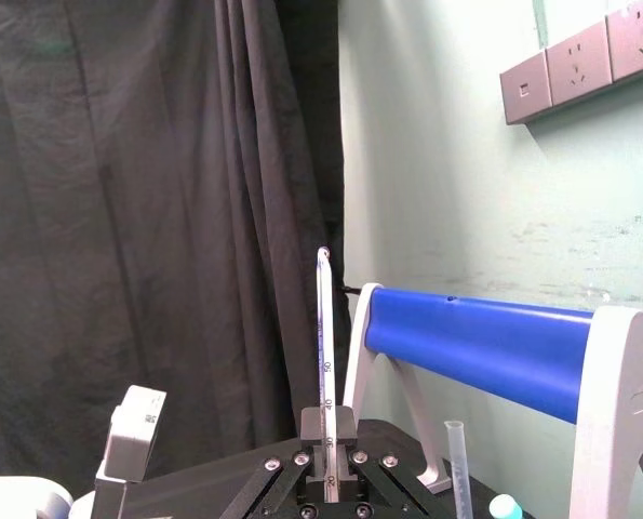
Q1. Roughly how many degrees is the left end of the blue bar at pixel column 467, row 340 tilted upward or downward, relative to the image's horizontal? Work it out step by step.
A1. Ends: left column 369, row 309; right column 586, row 377
Result: 18 degrees upward

